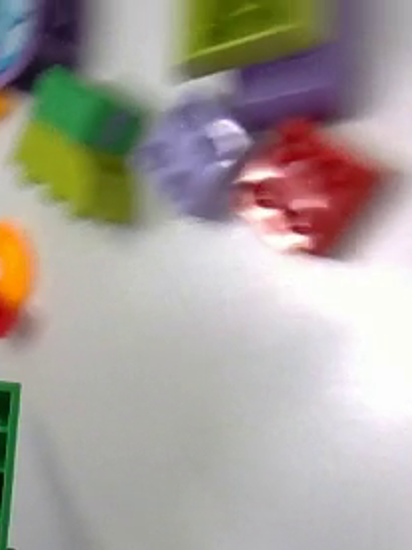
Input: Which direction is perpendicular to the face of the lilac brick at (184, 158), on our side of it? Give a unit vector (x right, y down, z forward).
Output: [-0.53, -0.06, -0.85]
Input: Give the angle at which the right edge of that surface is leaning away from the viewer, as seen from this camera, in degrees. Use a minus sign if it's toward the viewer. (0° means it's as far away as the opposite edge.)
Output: -34
